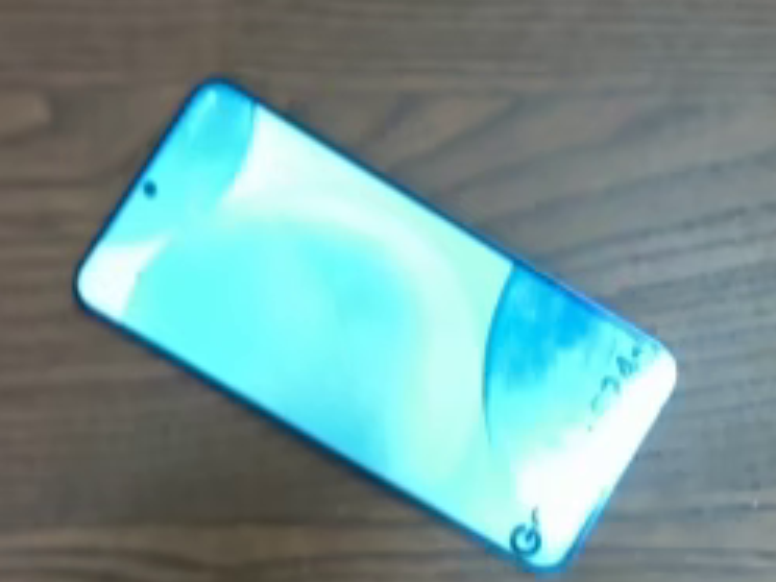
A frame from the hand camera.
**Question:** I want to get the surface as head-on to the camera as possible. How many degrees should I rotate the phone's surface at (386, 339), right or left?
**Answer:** Turn it right by 6°.

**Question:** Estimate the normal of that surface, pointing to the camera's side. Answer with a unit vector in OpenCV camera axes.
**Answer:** x=-0.11, y=-0.15, z=-0.98

